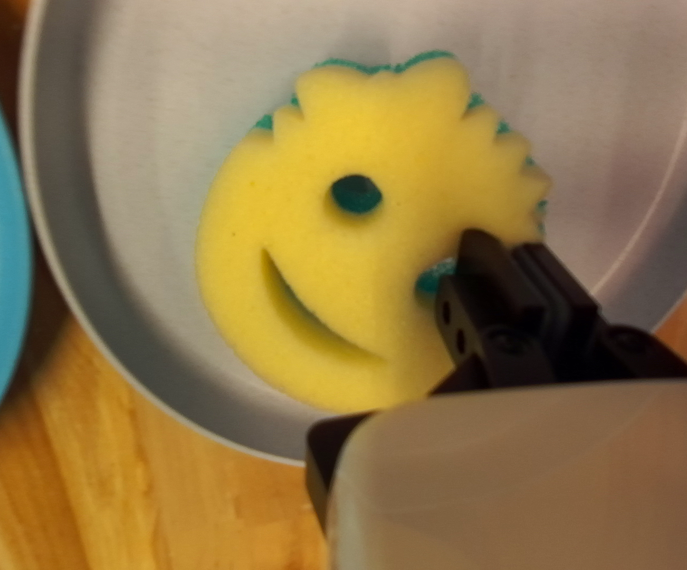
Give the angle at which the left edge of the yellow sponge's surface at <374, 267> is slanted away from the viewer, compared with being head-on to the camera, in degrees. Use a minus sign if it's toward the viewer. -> -4
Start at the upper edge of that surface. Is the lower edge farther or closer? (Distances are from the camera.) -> farther
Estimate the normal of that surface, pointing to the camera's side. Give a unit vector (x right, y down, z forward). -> x=0.02, y=0.35, z=-0.94
